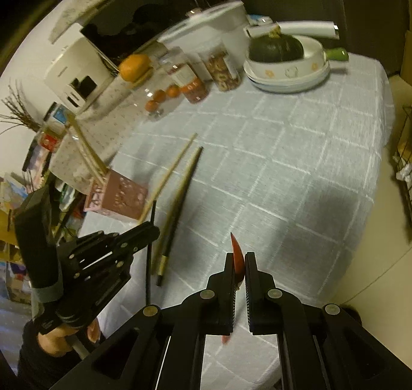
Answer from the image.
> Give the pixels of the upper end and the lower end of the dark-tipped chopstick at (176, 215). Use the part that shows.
(200, 146) and (158, 286)
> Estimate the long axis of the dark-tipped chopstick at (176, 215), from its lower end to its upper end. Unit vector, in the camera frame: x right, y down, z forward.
[0.27, -0.92, 0.29]
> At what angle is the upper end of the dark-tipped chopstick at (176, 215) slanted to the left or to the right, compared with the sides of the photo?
to the right by 17°
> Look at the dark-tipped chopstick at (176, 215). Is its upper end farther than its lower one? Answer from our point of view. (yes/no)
yes
